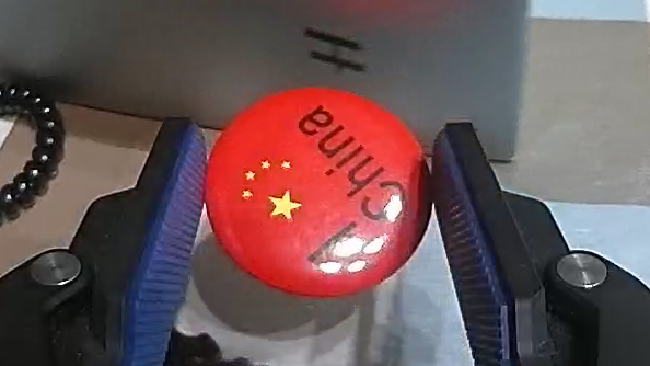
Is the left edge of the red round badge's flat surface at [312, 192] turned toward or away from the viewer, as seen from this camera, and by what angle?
0 degrees
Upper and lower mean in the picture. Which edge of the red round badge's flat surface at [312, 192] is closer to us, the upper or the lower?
the lower edge
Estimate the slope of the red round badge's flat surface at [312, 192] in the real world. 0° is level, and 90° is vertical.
12 degrees
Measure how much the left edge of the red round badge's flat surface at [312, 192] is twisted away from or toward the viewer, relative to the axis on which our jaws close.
toward the viewer by 1 degree
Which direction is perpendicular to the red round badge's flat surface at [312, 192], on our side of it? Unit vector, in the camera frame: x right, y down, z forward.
(0.02, -0.38, -0.92)
